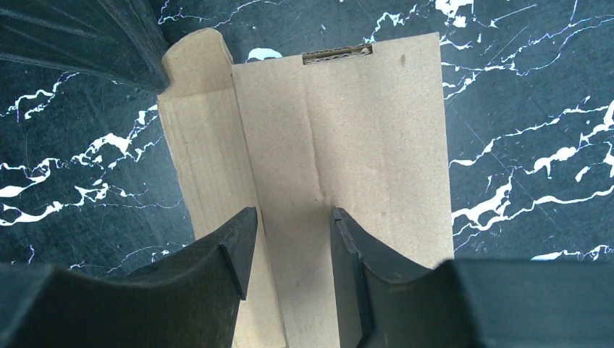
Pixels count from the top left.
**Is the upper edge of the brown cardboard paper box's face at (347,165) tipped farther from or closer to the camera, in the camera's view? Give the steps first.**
Normal (right, down, forward): [0.06, 0.22, -0.97]
Result: Closer.

